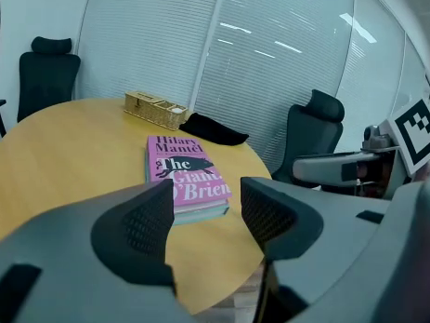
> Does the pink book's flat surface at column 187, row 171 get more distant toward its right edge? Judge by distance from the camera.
Yes.
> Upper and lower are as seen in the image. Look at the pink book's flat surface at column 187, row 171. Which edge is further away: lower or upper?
The upper edge.
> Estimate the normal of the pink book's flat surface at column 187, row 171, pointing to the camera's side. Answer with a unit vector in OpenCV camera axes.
x=0.30, y=-0.77, z=-0.56
